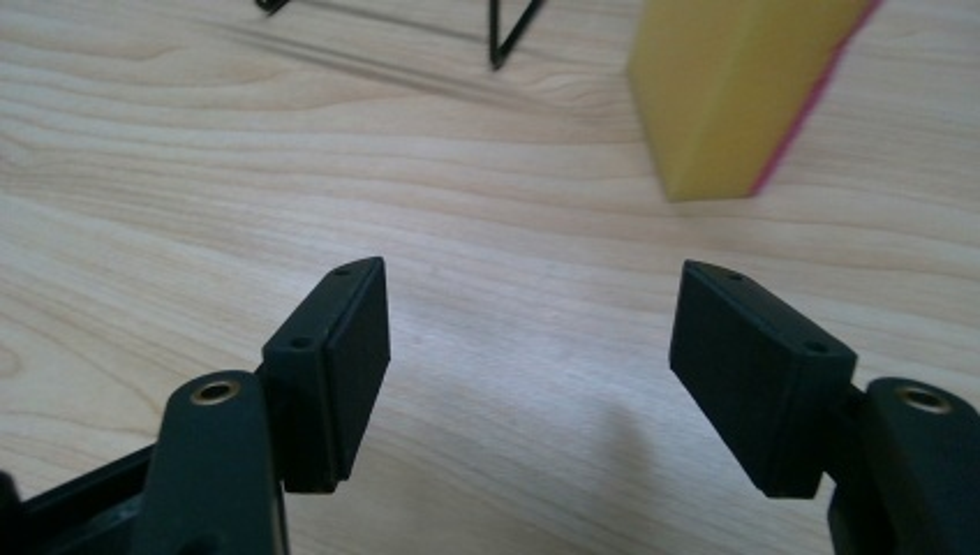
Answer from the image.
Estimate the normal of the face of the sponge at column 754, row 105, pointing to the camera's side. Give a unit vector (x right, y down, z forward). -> x=-0.01, y=0.82, z=-0.57
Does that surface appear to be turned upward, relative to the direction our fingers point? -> No
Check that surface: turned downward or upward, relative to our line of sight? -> Down
